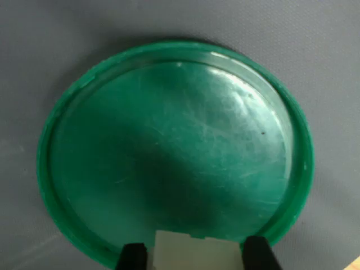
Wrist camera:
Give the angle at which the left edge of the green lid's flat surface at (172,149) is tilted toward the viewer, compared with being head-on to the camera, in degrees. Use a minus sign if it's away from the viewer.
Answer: 1
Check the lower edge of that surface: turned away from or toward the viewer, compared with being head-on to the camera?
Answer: away
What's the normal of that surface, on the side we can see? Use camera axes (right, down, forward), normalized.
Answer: (0.03, 0.41, -0.91)
